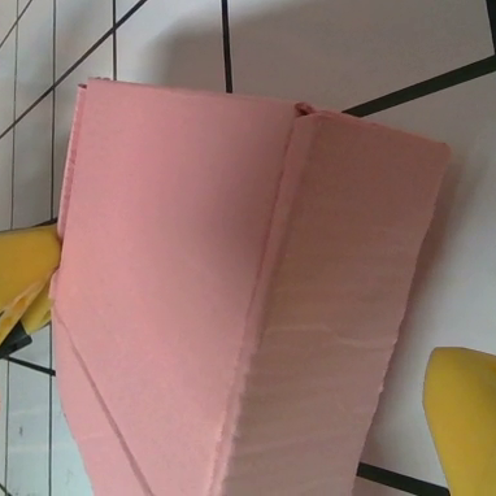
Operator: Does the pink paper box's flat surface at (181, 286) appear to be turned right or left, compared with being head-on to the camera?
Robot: Left.
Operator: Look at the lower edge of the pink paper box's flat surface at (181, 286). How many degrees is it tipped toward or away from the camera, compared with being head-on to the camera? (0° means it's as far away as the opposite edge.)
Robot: 0°.
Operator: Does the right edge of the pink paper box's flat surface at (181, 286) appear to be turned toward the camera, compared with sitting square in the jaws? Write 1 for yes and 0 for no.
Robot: 1
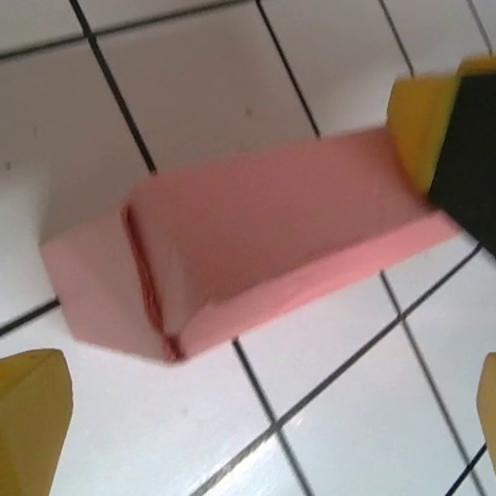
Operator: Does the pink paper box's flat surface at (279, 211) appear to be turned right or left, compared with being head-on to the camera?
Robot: Right.
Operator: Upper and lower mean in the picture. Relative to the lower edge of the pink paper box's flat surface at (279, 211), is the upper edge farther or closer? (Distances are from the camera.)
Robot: Farther.
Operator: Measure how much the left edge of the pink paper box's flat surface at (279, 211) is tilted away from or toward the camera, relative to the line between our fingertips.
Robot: 22° toward.
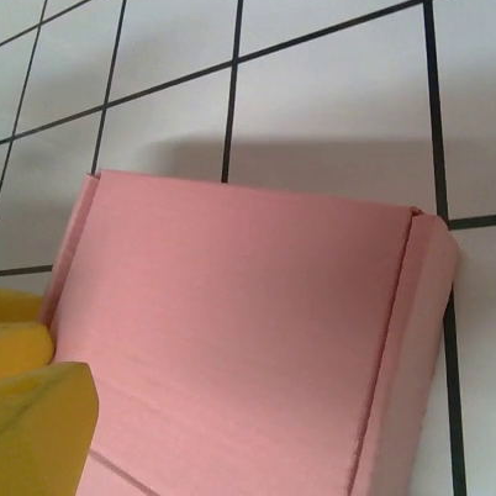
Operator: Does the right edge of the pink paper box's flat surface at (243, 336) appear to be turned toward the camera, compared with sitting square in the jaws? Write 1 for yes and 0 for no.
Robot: 1
